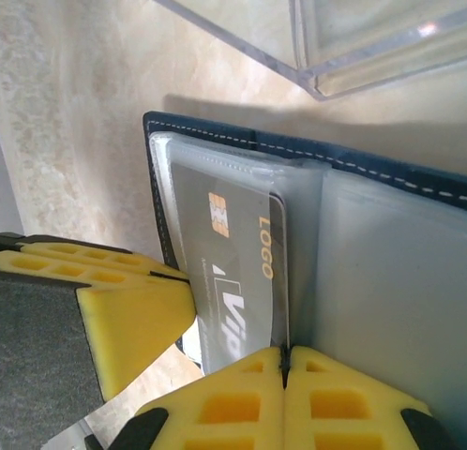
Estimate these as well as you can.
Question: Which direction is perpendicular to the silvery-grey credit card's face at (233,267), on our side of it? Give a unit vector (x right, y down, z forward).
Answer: [-0.84, 0.23, -0.49]

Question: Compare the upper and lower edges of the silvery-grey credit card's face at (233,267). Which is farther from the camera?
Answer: the lower edge

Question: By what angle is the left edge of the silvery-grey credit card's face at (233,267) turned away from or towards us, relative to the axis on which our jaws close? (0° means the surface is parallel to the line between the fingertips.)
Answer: 51° away from us

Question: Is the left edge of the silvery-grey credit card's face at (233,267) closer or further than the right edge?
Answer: further

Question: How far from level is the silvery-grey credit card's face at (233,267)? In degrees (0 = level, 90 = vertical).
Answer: 4°

